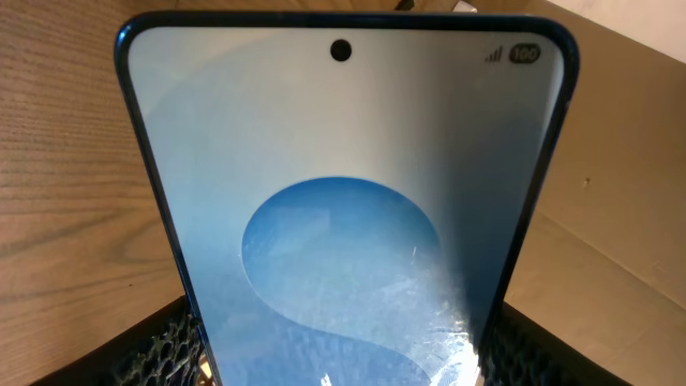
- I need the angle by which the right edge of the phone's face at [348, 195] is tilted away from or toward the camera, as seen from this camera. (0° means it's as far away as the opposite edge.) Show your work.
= Normal (right, down, forward): [-0.06, 0.43, -0.90]
Result: 3° toward the camera
